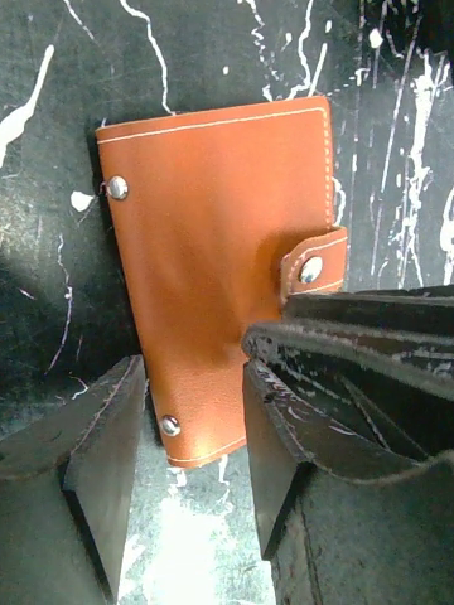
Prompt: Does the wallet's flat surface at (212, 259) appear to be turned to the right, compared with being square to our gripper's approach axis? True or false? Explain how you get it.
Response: Normal (right, down, forward): (0.44, 0.20, -0.87)
Fingers: (-0.03, -0.76, 0.65)
Result: true

